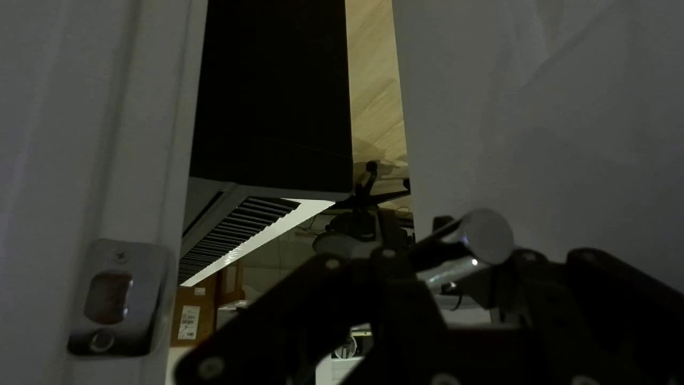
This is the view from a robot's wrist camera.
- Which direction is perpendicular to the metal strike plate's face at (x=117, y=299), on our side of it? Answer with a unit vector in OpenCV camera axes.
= [0.58, -0.29, -0.77]
